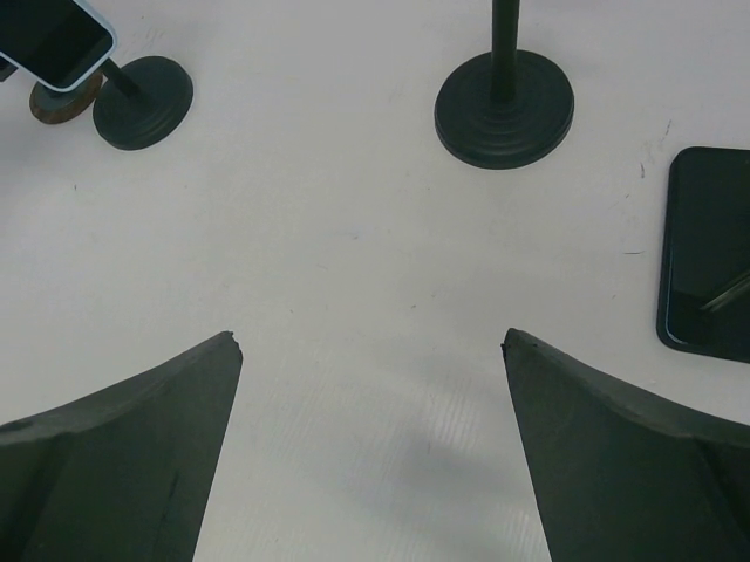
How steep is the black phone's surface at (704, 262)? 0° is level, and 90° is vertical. 1°
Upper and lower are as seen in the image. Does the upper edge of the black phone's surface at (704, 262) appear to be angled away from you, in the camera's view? yes
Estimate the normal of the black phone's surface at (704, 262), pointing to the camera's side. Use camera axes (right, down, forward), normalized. [-0.23, -0.36, -0.91]
